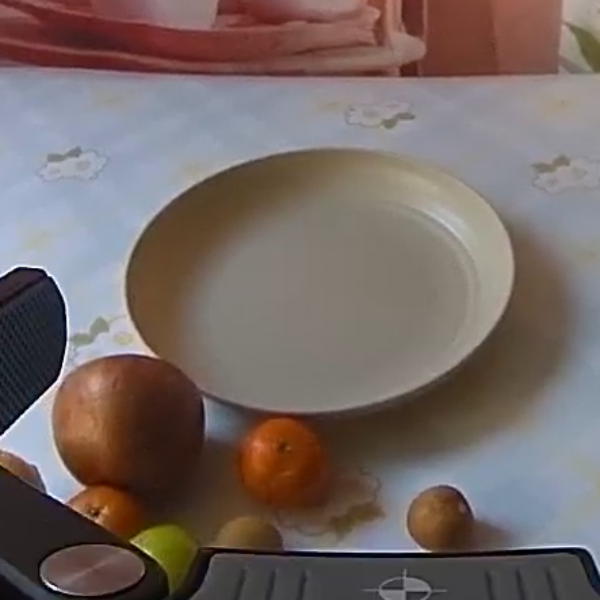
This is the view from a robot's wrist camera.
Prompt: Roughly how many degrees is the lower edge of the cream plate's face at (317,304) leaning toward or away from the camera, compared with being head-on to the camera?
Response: 45 degrees toward the camera

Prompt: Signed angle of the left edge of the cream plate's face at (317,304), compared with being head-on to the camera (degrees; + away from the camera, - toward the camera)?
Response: 8

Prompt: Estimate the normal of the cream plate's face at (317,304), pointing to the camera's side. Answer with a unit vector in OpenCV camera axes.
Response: x=-0.11, y=-0.70, z=-0.70

